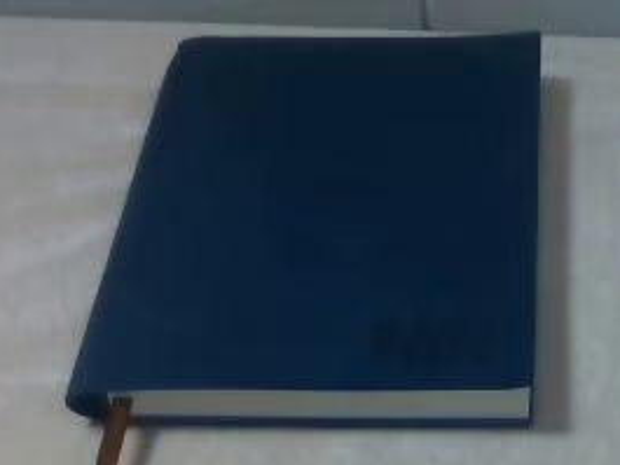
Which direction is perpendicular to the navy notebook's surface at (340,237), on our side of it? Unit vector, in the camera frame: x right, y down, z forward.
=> (-0.13, -0.78, -0.61)
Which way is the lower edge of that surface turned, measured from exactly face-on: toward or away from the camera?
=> toward
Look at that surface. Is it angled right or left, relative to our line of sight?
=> left
